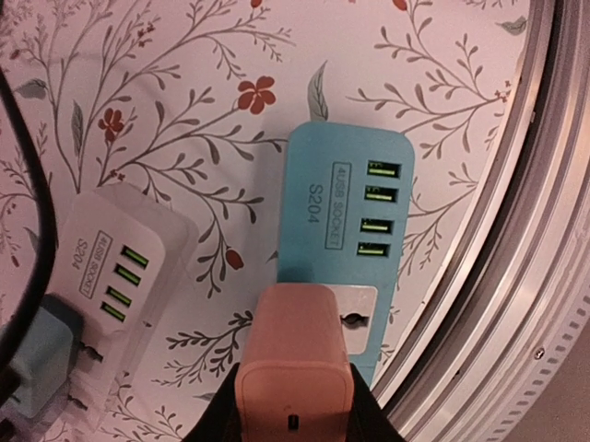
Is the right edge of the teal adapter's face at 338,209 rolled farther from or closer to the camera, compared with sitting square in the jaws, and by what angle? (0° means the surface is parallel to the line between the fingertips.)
Farther from the camera by 3 degrees

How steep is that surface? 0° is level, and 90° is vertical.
1 degree

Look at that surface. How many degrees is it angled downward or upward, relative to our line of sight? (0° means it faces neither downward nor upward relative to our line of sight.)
Downward by 10 degrees

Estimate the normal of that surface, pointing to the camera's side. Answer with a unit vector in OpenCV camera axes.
(0.05, 0.21, -0.98)

